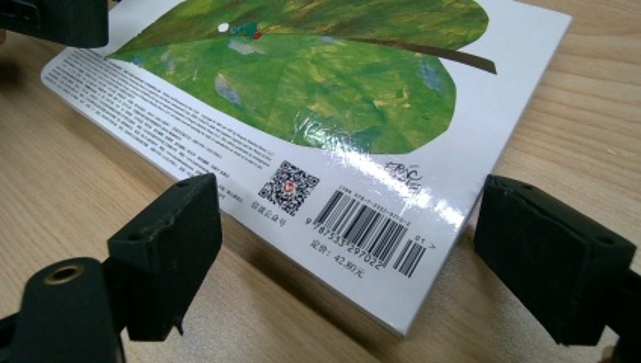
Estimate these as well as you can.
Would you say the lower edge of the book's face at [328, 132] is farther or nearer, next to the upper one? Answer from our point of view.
nearer
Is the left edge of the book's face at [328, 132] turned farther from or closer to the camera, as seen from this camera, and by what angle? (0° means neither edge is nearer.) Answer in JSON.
{"direction": "farther", "degrees": 9}
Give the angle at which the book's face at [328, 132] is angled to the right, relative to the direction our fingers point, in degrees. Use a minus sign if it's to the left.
-13
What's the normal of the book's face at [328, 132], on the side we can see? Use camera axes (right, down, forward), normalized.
x=-0.16, y=-0.44, z=-0.89
